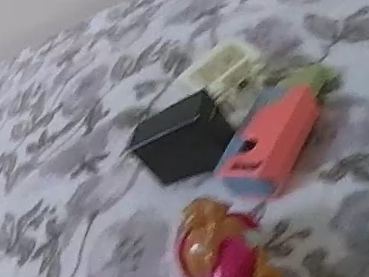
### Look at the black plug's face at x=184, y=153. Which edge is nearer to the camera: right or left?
Right

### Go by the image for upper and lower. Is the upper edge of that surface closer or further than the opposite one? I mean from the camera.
Closer

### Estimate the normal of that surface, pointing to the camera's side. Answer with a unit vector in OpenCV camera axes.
x=-0.18, y=0.67, z=-0.72

